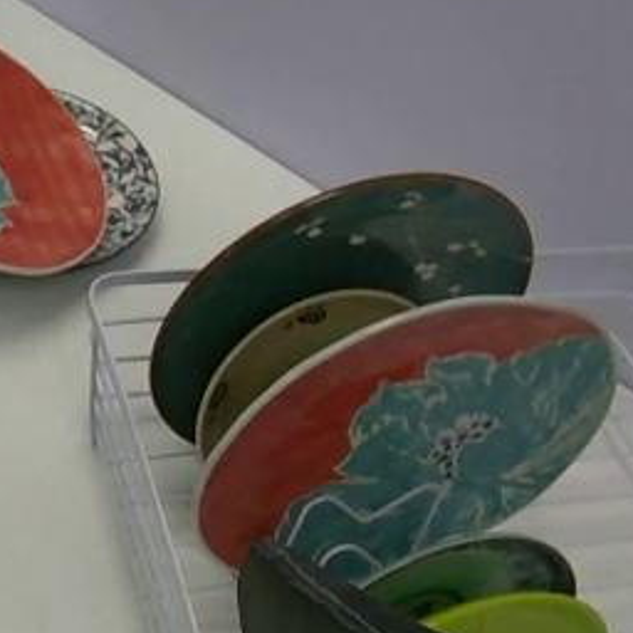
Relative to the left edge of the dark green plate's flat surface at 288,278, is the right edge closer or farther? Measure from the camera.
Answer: farther
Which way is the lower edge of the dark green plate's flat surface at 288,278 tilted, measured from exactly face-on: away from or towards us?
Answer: away from us
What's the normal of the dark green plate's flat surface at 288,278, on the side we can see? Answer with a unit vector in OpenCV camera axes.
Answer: [0.46, 0.69, -0.56]
